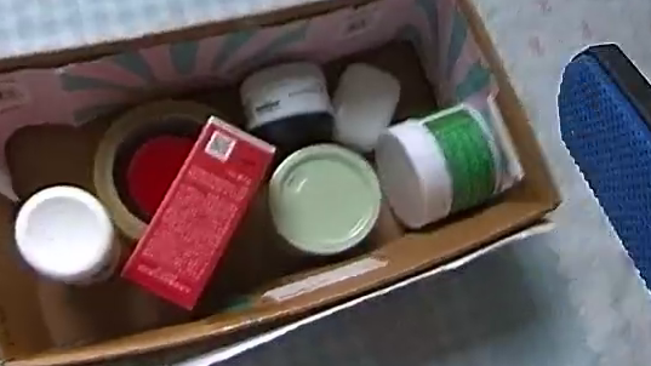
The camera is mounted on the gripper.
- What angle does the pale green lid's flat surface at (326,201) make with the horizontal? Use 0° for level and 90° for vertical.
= 4°
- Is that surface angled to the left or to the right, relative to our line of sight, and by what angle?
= 8° right
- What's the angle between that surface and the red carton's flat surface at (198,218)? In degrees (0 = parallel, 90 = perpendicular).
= 6°
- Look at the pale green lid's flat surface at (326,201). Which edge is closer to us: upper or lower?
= lower
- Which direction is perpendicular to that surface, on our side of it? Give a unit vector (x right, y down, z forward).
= [0.13, -0.21, -0.97]
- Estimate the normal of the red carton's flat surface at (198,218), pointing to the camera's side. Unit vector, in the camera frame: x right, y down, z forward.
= [0.24, -0.20, -0.95]
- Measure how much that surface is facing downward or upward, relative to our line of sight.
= 8° up
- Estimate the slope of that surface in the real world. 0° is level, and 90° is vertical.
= 3°
